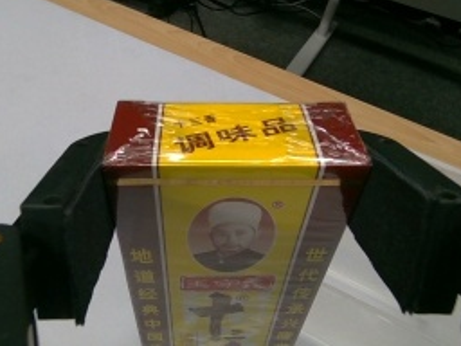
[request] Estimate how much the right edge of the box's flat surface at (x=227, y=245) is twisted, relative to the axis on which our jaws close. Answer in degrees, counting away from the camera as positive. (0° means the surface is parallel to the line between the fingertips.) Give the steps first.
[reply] Normal (right, down, forward): [0.09, 0.71, -0.70]
Line between the fingertips: [1.00, 0.00, 0.09]
Result: 1
